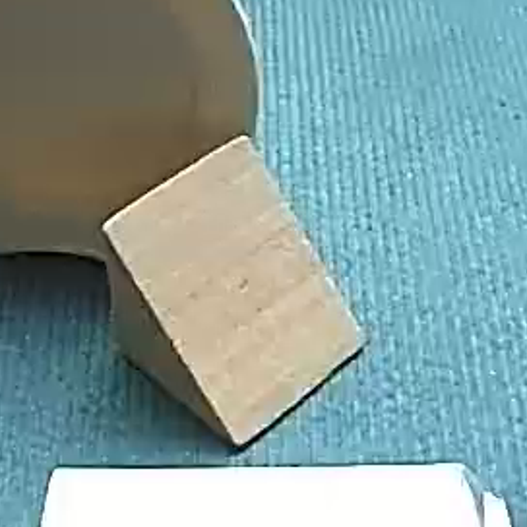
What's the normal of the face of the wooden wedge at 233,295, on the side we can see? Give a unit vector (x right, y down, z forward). x=0.49, y=-0.15, z=-0.86
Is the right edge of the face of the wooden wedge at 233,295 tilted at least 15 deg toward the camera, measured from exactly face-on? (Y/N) N
